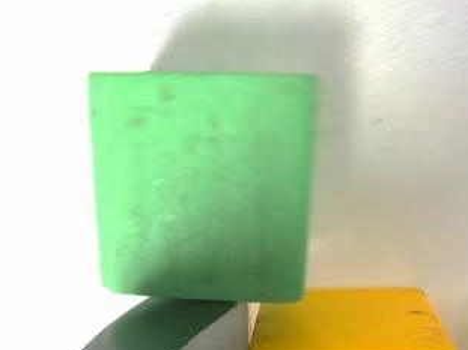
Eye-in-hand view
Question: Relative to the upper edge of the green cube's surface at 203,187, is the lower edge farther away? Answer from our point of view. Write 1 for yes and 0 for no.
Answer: 1

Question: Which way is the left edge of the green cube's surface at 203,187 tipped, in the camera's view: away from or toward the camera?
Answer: Away.

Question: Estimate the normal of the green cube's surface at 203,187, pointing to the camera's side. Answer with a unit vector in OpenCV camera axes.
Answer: (-0.16, 0.12, -0.98)

